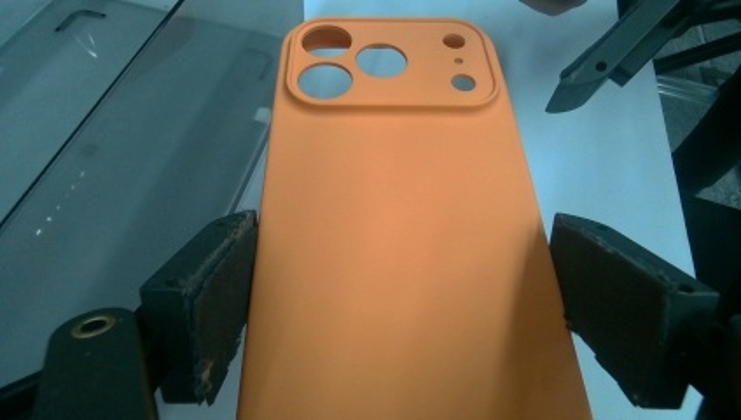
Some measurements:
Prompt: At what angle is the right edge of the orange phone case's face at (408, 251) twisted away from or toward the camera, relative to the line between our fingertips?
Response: 3 degrees away.

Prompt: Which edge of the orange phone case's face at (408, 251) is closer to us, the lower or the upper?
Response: Lower.

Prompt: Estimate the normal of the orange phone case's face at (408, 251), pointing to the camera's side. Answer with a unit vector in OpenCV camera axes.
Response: [0.06, -0.47, -0.88]

